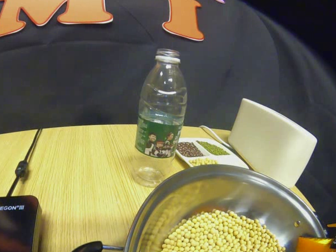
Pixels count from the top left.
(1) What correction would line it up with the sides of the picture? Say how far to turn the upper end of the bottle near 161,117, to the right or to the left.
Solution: Turn it 10° left.
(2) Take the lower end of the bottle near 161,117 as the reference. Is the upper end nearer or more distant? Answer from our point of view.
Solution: Nearer.
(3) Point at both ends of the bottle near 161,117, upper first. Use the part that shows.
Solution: 170,49 and 145,185
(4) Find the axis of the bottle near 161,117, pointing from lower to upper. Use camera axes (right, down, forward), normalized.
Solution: x=0.20, y=-0.96, z=-0.18
